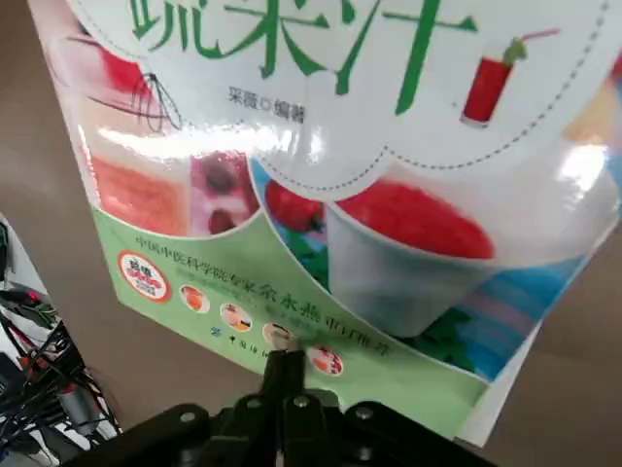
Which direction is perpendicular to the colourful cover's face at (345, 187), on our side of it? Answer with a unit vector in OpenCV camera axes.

x=-0.39, y=0.50, z=-0.77

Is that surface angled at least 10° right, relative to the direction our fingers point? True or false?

false

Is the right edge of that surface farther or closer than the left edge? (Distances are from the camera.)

closer

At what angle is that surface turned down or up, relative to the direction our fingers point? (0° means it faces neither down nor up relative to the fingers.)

down by 26°

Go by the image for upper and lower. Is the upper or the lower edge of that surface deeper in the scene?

lower

